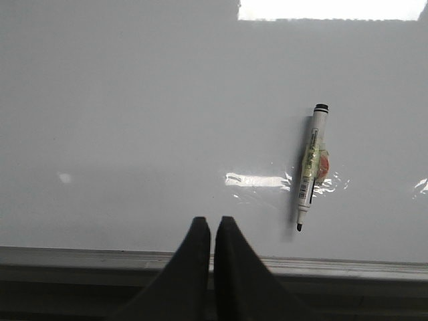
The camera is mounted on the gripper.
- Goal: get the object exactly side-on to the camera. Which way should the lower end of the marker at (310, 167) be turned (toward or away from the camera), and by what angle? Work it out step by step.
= Ends: lower (300, 231); upper (320, 103)
Axis, upper to lower (right, down, forward): [-0.20, 0.98, -0.09]
Result: Turn it 7 deg away from the camera
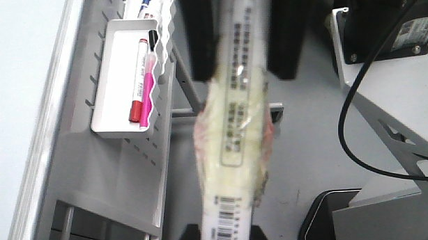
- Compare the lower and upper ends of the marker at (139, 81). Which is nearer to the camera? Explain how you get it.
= Ends: upper (143, 38); lower (135, 122)
Axis, lower to upper (right, down, forward): [0.01, -0.88, 0.47]
Result: Lower
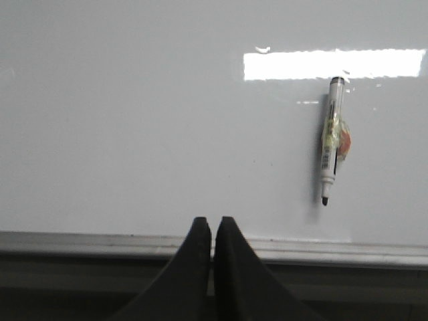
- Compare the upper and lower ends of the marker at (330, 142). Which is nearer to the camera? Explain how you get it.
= Ends: upper (337, 77); lower (324, 205)
Axis, lower to upper (right, down, forward): [0.20, -0.94, 0.27]
Result: Lower
